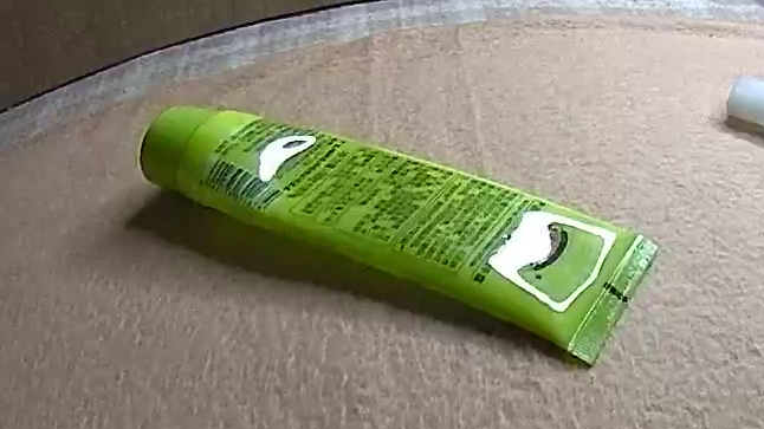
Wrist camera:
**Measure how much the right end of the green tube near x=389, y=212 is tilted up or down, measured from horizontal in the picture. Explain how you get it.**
Ends: right x=629, y=314; left x=143, y=136
Result: down by 20°

